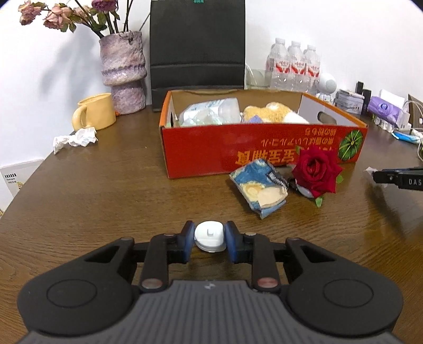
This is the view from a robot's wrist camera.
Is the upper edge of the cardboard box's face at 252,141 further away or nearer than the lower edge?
nearer

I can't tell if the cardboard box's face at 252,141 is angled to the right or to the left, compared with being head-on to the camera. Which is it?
right

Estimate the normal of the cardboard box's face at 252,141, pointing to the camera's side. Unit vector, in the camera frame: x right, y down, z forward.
(0.16, 0.60, -0.79)

